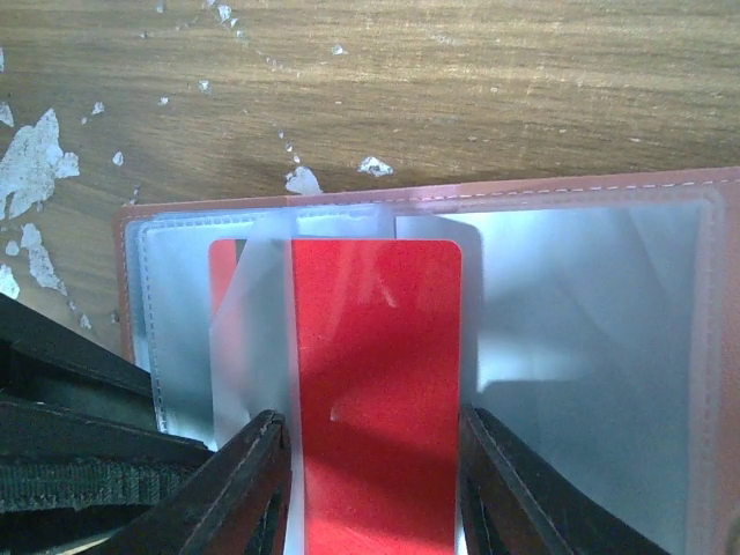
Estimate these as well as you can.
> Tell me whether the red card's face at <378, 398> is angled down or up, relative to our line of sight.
down
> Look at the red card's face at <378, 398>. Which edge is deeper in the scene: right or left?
left
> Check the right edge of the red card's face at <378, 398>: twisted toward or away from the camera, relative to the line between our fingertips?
toward
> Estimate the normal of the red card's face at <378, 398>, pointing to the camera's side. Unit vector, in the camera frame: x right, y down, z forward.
(-0.23, 0.09, -0.97)
